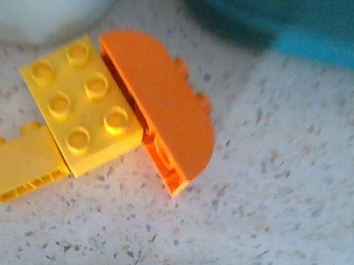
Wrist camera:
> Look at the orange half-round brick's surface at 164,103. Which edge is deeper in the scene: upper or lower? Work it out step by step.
Normal (right, down, forward): (0.15, -0.32, -0.94)
Result: Upper.
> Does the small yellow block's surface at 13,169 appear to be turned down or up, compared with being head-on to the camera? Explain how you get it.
Normal (right, down, forward): (0.06, -0.25, -0.97)
Result: Up.
